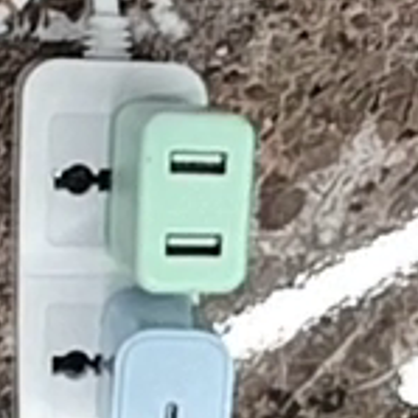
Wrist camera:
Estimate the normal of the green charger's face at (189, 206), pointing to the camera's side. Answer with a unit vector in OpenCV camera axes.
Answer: [0.23, 0.13, -0.96]
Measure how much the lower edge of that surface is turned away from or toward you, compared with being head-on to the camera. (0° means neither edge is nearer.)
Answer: away from me by 8°
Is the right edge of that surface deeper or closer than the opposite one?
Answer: deeper
